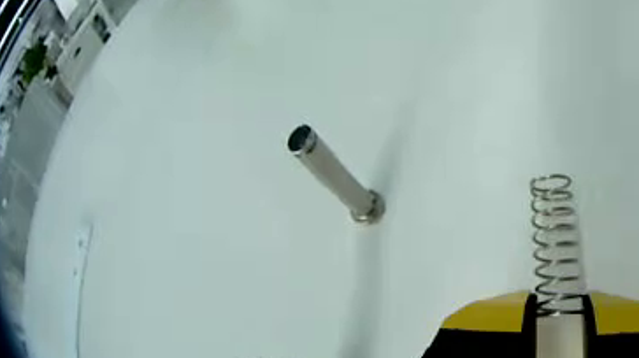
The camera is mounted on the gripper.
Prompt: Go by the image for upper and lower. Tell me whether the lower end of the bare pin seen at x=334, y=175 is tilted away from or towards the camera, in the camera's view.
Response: Away from the camera.

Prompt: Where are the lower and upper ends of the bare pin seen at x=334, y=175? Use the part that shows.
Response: x=377, y=219 and x=294, y=130

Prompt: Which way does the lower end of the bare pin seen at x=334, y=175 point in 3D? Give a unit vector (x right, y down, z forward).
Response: x=0.50, y=0.46, z=0.73

